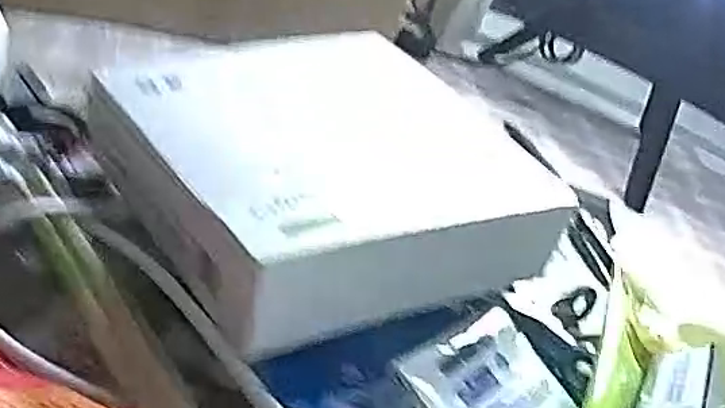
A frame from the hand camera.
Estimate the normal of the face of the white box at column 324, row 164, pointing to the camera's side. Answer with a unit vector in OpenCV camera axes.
(0.21, -0.82, -0.53)

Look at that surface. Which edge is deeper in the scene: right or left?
The right edge.

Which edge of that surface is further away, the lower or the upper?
The upper edge.

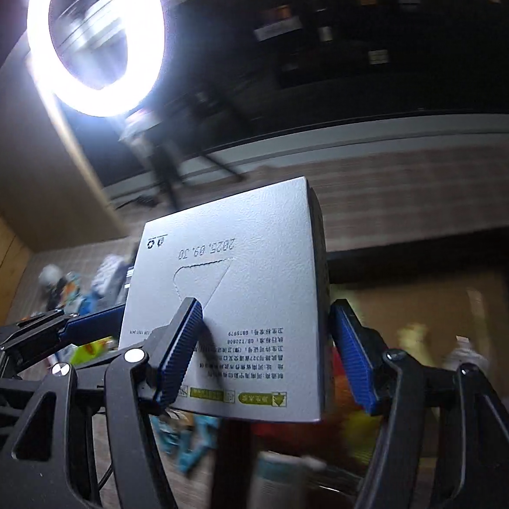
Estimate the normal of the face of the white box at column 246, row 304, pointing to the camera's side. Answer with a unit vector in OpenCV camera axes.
(-0.42, -0.40, -0.81)

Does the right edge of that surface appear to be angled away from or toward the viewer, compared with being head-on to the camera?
Toward the viewer.

